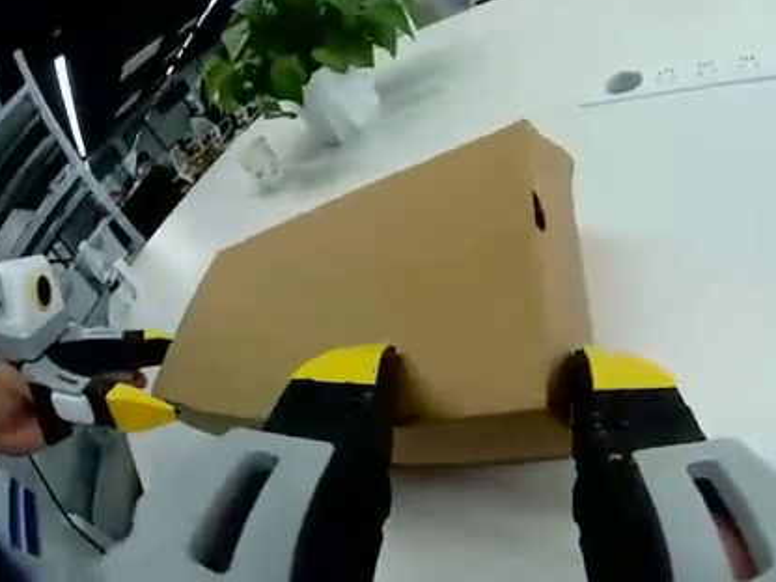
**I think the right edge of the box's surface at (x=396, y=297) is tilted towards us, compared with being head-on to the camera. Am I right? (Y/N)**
Y

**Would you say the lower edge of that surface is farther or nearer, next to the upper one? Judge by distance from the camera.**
Nearer.

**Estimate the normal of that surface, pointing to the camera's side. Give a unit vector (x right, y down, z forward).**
[-0.59, -0.55, -0.59]

